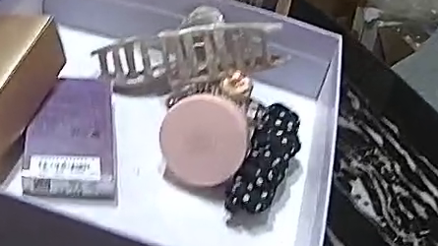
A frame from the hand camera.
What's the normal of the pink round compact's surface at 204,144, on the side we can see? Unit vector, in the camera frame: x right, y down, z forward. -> x=-0.21, y=0.14, z=-0.97
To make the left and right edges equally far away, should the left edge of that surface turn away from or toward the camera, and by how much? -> turn it toward the camera by 14 degrees
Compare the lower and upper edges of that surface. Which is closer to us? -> upper
